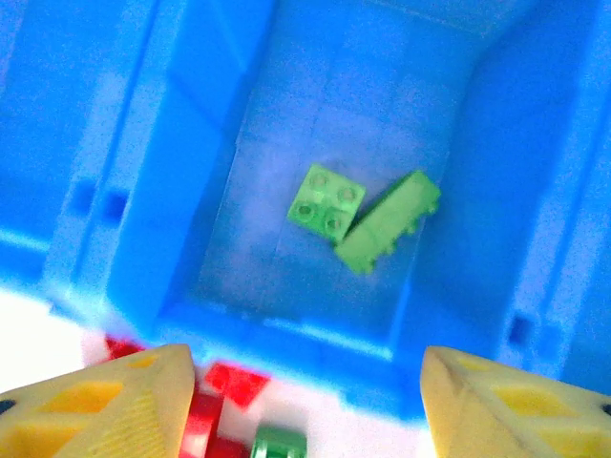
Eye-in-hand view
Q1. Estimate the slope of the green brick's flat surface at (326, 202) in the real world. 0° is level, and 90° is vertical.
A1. 4 degrees.

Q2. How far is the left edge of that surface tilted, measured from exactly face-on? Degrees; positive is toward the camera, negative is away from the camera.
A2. 6

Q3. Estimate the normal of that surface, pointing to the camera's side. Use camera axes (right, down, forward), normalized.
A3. [0.04, -0.01, -1.00]

